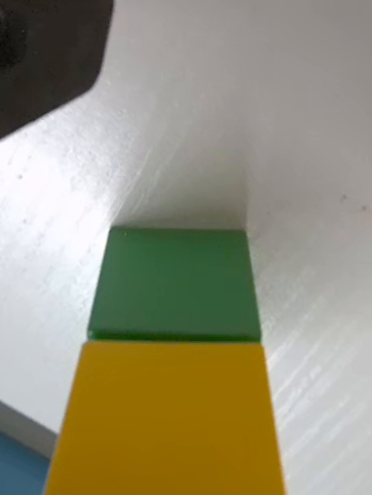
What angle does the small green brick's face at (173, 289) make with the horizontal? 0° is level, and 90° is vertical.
89 degrees
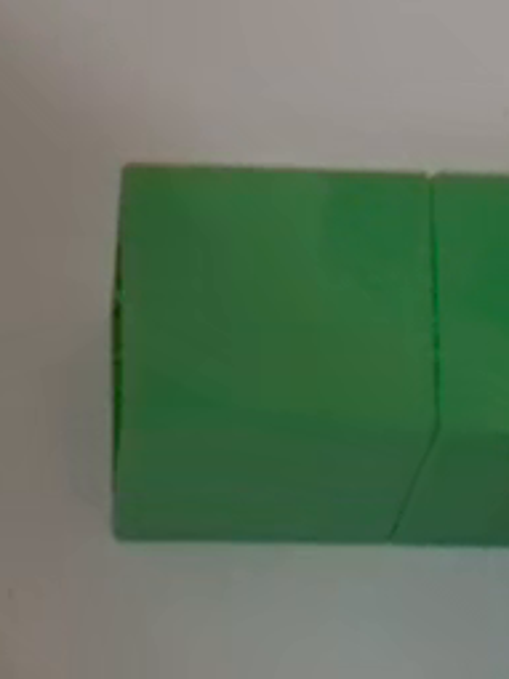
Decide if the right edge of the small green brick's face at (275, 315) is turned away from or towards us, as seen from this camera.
Away from us
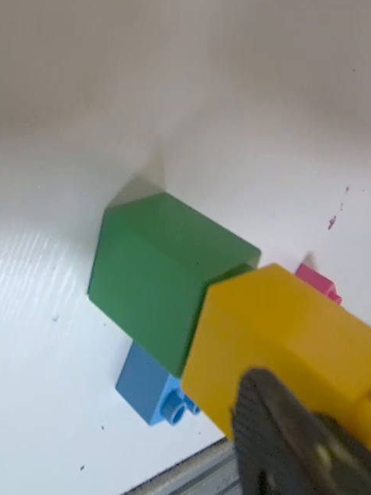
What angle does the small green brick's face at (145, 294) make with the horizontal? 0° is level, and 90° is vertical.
82 degrees
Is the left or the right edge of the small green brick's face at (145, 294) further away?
The left edge
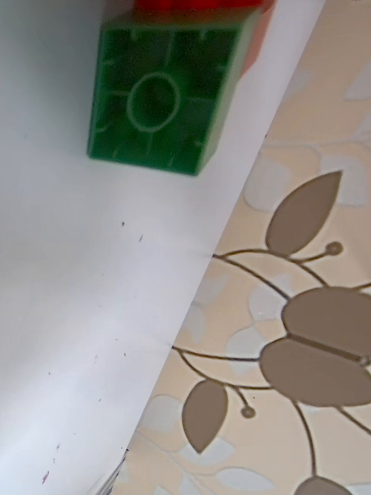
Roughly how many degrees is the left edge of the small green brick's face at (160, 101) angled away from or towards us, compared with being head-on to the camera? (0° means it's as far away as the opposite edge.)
Away from us by 16 degrees
